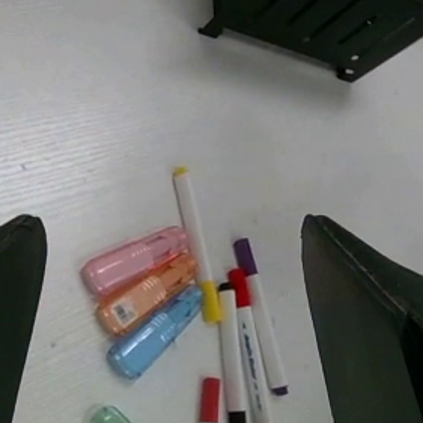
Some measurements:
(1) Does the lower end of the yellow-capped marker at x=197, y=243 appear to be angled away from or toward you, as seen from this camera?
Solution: toward me
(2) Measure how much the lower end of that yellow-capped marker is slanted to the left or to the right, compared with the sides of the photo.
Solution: 14° to the right
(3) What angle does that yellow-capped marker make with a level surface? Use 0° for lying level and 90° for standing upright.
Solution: 0°
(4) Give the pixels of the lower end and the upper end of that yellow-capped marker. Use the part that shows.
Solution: x=217, y=322 and x=178, y=167
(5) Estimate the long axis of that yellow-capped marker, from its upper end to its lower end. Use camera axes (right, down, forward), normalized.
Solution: [0.24, 0.95, -0.19]
